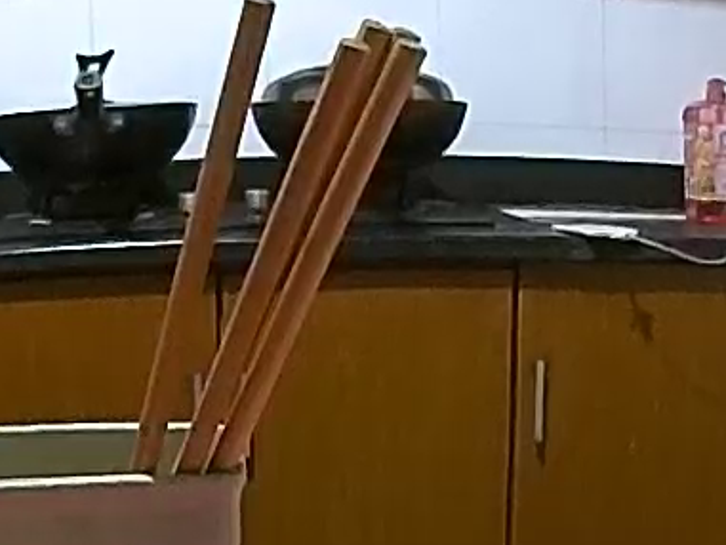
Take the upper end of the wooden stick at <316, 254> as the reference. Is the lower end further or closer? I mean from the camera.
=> Further
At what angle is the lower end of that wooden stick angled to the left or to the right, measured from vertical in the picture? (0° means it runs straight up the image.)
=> Left by 24°
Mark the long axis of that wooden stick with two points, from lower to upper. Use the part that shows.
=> <222, 473> and <413, 37>
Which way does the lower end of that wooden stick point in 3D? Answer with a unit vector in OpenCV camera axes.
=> x=-0.39, y=0.86, z=0.32
